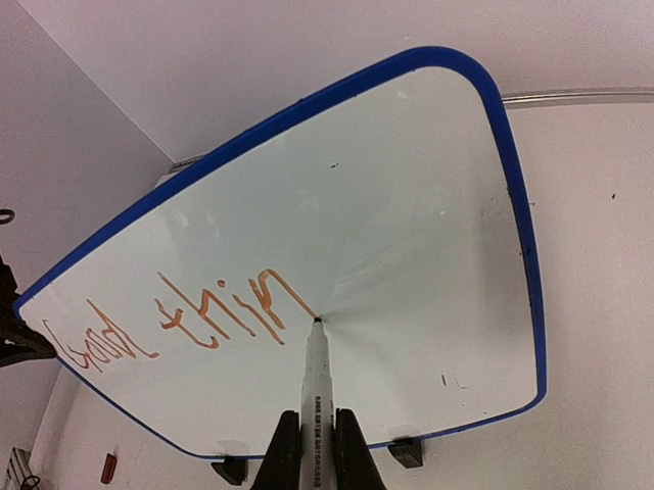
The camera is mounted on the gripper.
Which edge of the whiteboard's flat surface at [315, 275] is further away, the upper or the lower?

Lower

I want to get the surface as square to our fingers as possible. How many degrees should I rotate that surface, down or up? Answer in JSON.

{"turn": "up", "degrees": 8}

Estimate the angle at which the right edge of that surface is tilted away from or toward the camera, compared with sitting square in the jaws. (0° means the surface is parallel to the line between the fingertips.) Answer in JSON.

{"direction": "toward", "degrees": 6}

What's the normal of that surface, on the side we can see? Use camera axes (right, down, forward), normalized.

(-0.08, 0.56, -0.83)

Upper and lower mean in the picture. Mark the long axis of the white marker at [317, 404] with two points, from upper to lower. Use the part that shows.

[319, 319] and [316, 489]

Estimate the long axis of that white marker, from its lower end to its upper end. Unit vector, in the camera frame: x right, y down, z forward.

(-0.02, -0.21, 0.98)

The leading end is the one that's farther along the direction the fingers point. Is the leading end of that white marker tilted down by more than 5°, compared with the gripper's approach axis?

Yes

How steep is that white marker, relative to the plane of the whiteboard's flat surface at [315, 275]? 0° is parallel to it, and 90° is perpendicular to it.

67°

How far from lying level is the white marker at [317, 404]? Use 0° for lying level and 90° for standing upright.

34°

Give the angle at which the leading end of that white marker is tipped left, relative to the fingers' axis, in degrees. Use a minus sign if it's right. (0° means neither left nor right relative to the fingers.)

0

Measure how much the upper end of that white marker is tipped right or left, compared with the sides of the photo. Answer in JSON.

{"direction": "right", "degrees": 1}

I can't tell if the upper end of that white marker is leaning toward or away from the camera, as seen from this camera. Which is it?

Away

